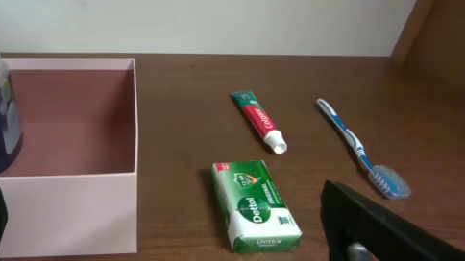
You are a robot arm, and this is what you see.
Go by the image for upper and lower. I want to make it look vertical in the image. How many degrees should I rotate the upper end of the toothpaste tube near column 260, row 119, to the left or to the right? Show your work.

Ends: upper column 238, row 88; lower column 283, row 152
Result: turn it 35° to the right

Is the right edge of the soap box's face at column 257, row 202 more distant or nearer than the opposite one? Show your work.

Normal (right, down, forward): (0.16, -0.80, -0.58)
Result: more distant

